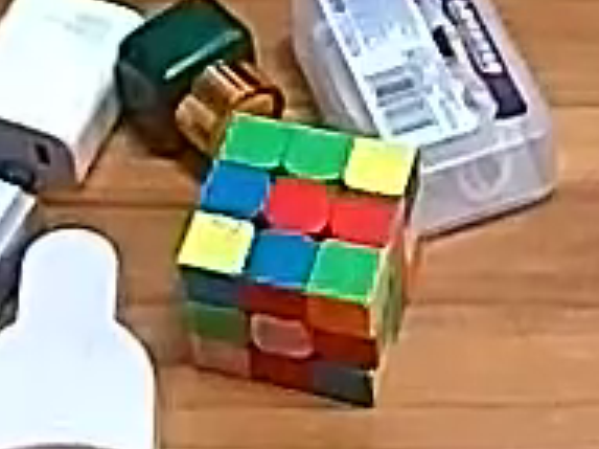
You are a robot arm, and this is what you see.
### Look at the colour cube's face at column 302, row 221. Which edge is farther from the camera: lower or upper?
upper

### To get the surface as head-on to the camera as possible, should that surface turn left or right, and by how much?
turn it 3° right

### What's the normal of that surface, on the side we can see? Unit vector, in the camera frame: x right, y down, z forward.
(-0.04, -0.56, -0.83)

